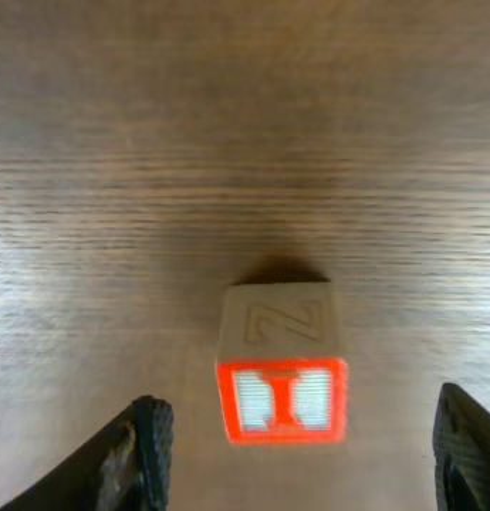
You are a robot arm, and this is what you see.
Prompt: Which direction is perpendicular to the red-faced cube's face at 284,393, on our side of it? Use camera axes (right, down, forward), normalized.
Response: x=-0.07, y=0.51, z=-0.86

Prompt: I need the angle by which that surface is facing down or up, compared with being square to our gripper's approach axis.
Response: down by 5 deg

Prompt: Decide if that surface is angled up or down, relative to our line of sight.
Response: down

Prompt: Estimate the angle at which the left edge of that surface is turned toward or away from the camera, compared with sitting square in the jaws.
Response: toward by 1 deg

